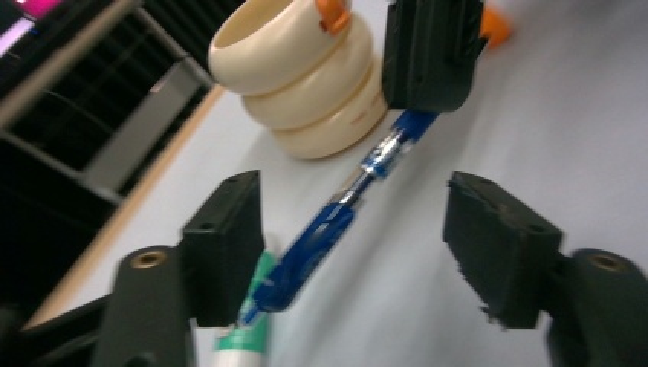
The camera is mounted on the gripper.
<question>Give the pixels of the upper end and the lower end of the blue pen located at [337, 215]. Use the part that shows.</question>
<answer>[424, 104] and [246, 329]</answer>
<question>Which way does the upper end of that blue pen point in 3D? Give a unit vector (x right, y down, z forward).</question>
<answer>[0.62, -0.78, 0.09]</answer>
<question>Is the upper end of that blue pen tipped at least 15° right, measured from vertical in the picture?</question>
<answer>yes</answer>
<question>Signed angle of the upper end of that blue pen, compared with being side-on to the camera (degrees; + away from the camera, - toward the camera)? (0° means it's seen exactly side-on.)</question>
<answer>3</answer>
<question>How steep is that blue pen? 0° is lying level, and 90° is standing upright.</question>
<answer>3°</answer>
